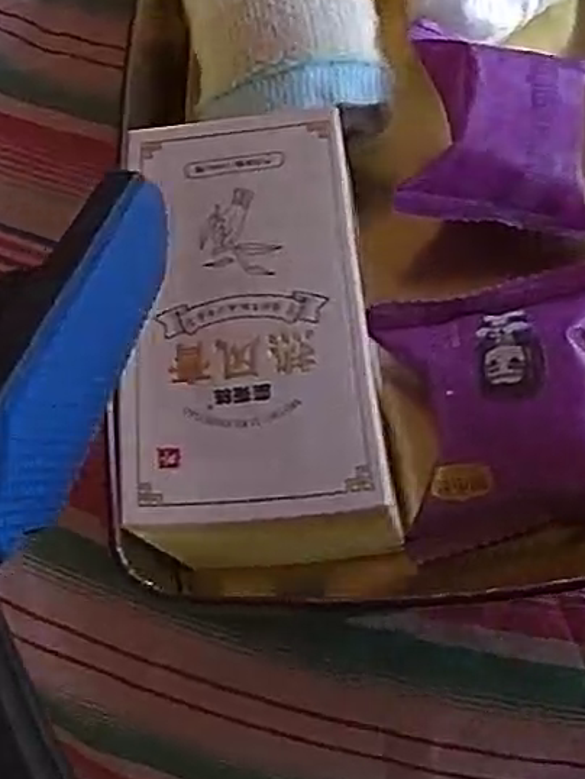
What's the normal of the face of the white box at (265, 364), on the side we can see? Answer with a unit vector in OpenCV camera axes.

(-0.17, -0.32, -0.93)

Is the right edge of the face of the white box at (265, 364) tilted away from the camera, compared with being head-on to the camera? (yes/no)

No.

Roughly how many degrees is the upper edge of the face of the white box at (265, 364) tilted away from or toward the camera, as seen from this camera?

Away by 21 degrees.

